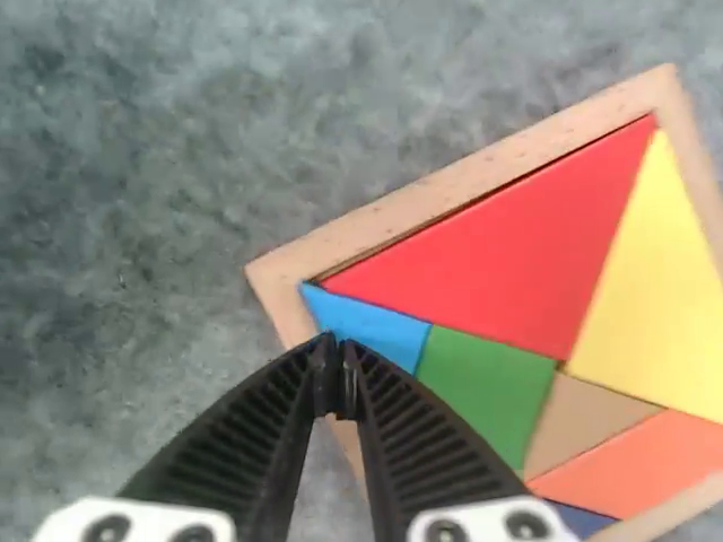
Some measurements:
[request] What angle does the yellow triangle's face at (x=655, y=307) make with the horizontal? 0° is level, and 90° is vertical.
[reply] 2°.
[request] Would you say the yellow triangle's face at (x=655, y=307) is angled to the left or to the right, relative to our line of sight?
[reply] To the right.
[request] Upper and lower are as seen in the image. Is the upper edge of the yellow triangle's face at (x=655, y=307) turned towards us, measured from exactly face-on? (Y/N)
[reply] Y
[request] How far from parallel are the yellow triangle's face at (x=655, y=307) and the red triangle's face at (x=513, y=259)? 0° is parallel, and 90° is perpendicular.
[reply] 1°.
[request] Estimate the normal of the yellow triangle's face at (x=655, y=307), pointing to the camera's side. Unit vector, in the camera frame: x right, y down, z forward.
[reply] [0.12, 0.14, -0.98]
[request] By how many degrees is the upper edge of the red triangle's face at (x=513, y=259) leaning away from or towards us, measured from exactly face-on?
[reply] Towards us by 7°.
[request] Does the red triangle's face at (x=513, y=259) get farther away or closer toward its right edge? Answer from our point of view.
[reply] Farther away.
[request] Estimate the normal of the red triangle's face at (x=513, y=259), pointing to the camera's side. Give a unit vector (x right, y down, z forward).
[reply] [0.11, 0.13, -0.98]
